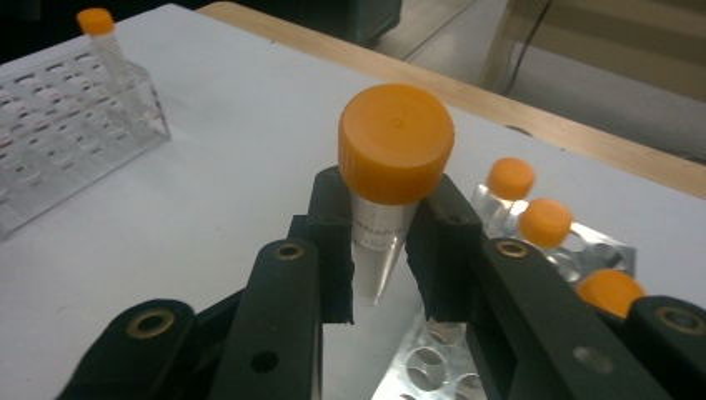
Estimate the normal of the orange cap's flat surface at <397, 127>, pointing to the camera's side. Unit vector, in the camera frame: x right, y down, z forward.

x=0.02, y=-0.45, z=-0.89

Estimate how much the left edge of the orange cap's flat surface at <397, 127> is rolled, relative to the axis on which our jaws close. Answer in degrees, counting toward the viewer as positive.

0

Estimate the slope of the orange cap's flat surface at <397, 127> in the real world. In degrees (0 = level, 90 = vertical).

15 degrees

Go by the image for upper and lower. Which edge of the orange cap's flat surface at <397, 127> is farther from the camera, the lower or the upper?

upper

